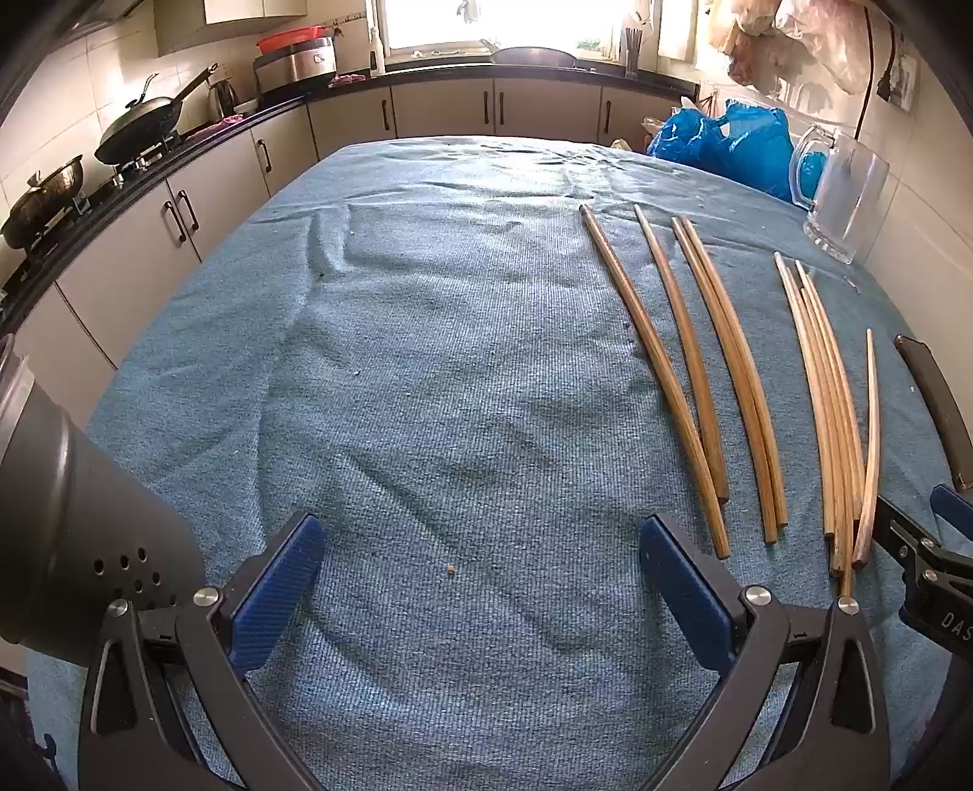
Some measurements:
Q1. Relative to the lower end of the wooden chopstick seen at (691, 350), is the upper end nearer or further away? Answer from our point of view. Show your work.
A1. Ends: upper (637, 204); lower (721, 503)
Axis, lower to upper (right, down, forward): x=0.15, y=-0.80, z=0.59
Result: Further away.

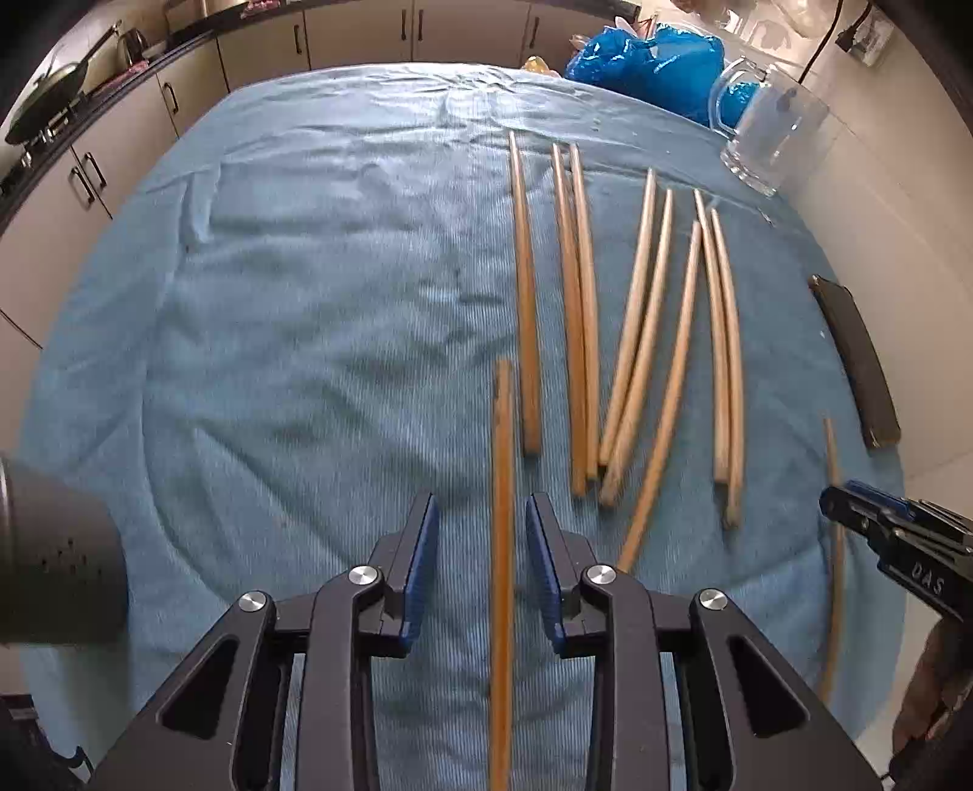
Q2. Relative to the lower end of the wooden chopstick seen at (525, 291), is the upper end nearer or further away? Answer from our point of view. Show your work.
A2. Ends: upper (513, 130); lower (531, 455)
Axis, lower to upper (right, down, forward): x=0.02, y=-0.92, z=0.40
Result: Further away.

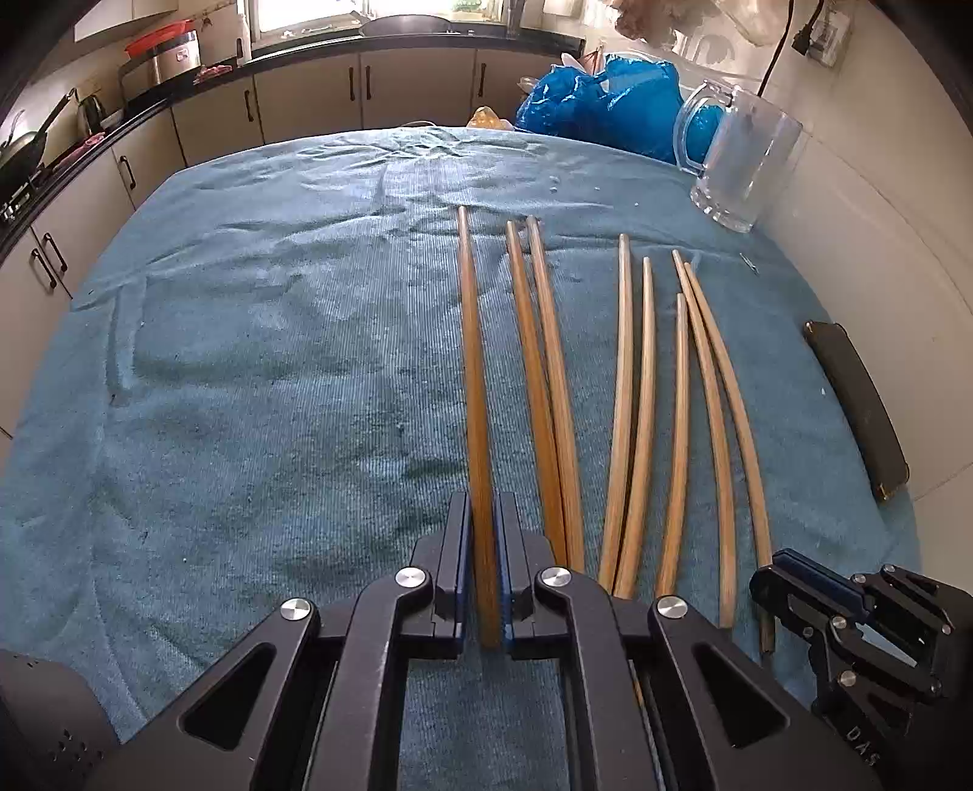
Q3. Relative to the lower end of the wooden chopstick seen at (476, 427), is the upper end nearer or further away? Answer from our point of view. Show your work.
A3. Ends: upper (464, 206); lower (491, 647)
Axis, lower to upper (right, down, forward): x=-0.06, y=-0.84, z=0.54
Result: Further away.

